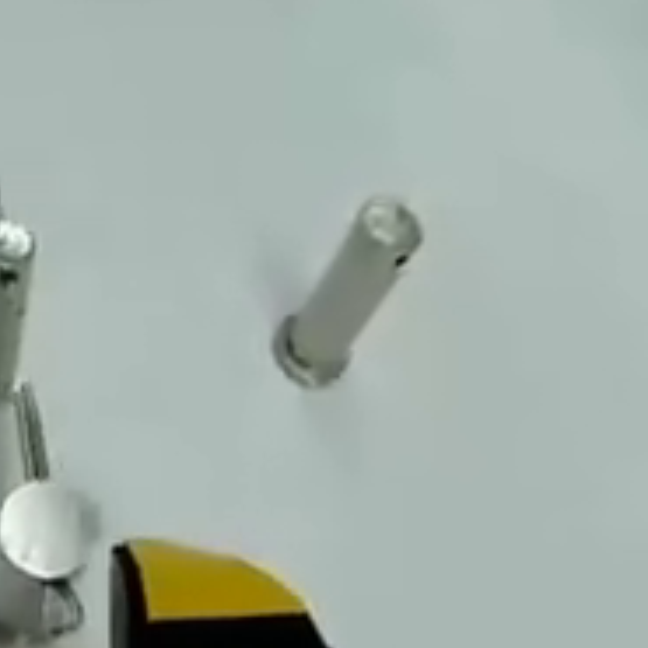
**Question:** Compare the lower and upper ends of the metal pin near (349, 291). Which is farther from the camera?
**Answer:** the lower end

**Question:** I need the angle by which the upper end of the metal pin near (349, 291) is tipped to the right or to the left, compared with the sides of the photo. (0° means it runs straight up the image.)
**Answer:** 32 degrees to the right

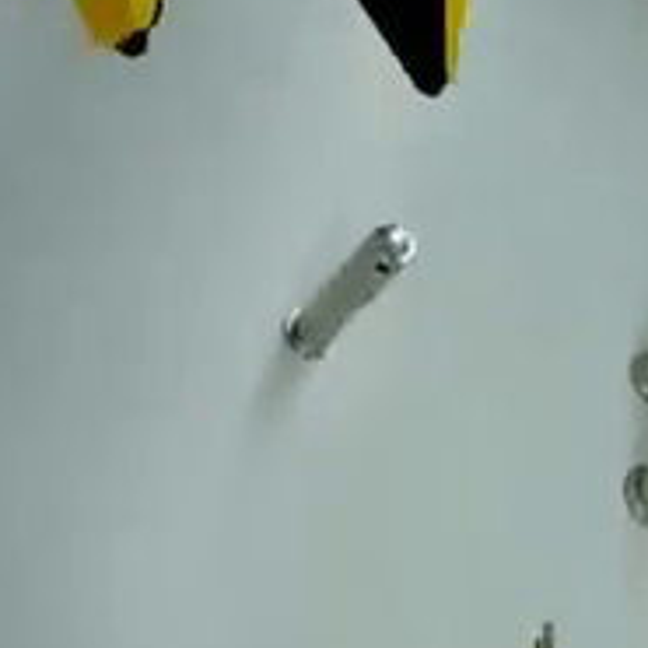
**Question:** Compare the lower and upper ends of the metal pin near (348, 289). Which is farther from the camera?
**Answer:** the lower end

